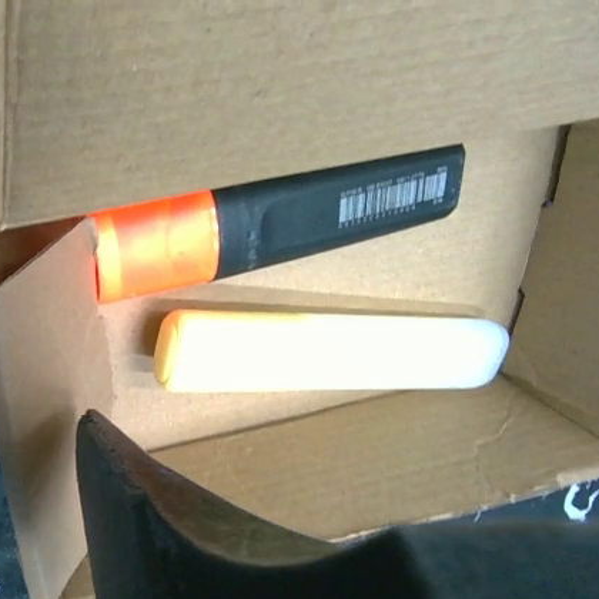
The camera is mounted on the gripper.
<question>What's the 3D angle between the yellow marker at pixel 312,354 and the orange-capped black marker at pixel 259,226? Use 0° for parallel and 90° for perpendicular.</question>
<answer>17°</answer>
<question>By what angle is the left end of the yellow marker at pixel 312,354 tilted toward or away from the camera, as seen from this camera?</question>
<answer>42° toward</answer>
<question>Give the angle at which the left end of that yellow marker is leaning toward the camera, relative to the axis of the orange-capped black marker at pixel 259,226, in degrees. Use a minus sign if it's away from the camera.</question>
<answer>9</answer>
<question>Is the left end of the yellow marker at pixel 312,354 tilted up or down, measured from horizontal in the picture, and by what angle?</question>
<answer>1° up</answer>
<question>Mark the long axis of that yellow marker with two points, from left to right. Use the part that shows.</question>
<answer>154,351 and 508,357</answer>
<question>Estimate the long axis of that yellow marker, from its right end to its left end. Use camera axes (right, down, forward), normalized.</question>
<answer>x=-0.78, y=-0.05, z=-0.62</answer>
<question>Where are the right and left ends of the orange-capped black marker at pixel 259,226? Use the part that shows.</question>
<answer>467,173 and 91,268</answer>
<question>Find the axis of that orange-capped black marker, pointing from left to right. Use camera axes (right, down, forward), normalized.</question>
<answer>x=0.83, y=-0.23, z=0.51</answer>
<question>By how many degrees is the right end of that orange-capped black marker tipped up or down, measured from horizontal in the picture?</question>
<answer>14° up</answer>
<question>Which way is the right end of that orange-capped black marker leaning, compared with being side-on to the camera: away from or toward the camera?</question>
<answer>away</answer>
